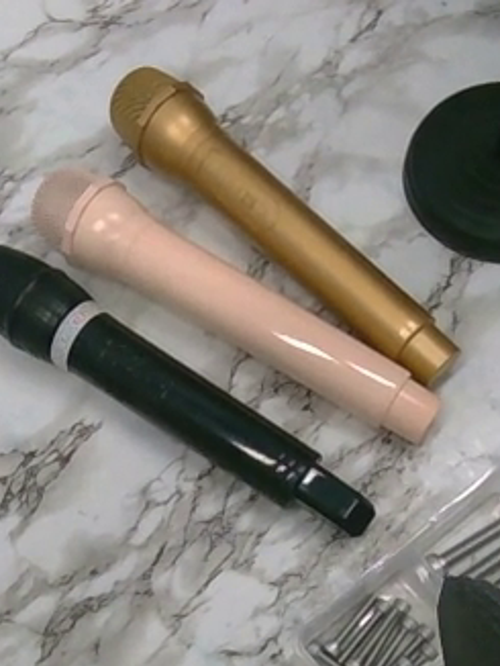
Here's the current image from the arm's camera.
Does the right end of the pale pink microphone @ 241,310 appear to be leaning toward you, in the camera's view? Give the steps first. Ends: right 430,426; left 40,187
Axis, left to right (right, down, forward): [0.83, 0.50, -0.26]
Result: yes
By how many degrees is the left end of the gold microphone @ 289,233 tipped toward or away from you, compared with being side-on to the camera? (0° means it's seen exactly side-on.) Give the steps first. Ends: left 120,83; right 444,371
Axis, right to left (right, down, forward): [-0.70, -0.64, 0.32]
Result: away by 22 deg
